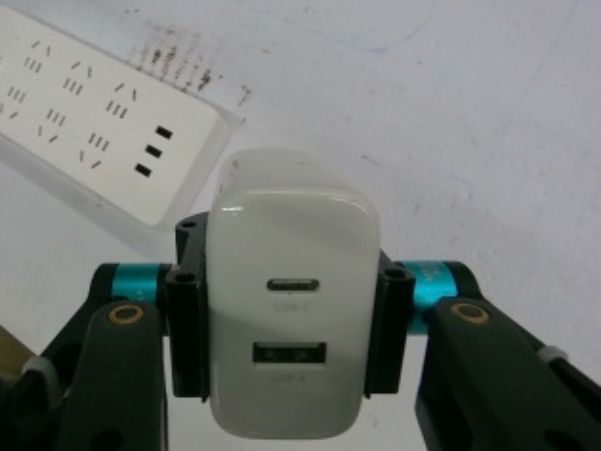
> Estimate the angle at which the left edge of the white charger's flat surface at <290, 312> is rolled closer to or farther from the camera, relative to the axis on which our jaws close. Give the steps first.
Normal (right, down, forward): x=0.15, y=0.30, z=-0.94
Line between the fingertips: x=0.98, y=0.00, z=0.18
Result: 1° farther from the camera
